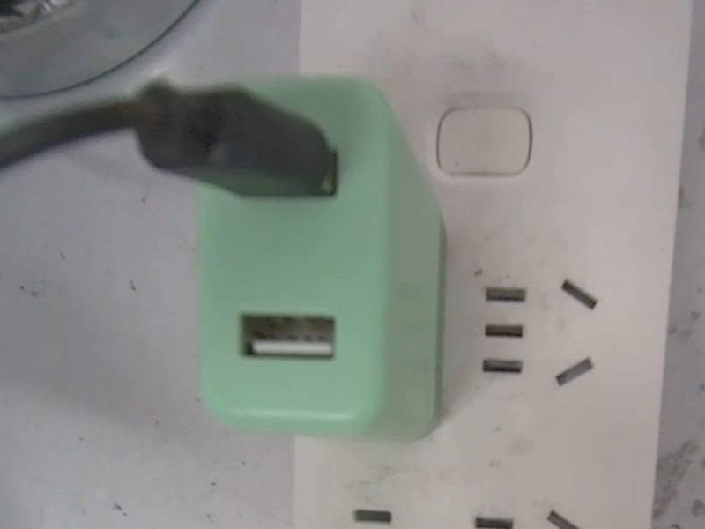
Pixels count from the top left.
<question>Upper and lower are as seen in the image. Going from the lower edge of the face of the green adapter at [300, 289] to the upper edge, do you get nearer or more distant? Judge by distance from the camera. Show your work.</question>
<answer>Normal (right, down, forward): [-0.26, -0.29, -0.92]
Result: More distant.</answer>
